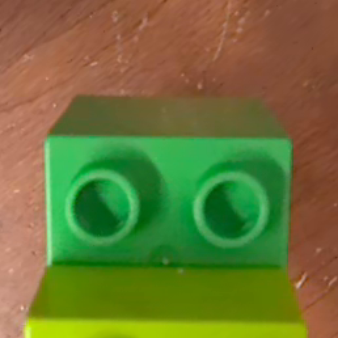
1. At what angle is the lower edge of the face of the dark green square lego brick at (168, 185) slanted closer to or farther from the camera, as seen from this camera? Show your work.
Normal (right, down, forward): (-0.07, 0.09, -0.99)
Result: 6 deg farther
